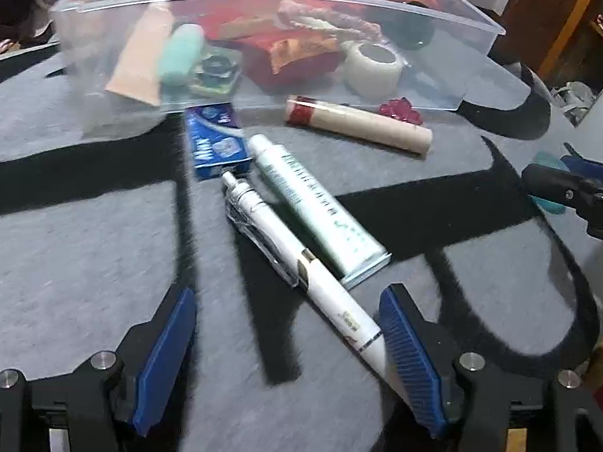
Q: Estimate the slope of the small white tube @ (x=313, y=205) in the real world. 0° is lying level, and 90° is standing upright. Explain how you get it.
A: Ends: upper (x=253, y=135); lower (x=373, y=275)
Axis, lower to upper (right, down, forward): (-0.59, -0.72, 0.37)
Up: (0.14, -0.57, -0.81)
Result: 2°
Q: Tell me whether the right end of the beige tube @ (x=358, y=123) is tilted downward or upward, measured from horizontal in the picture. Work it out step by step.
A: Ends: right (x=431, y=144); left (x=285, y=106)
Result: downward
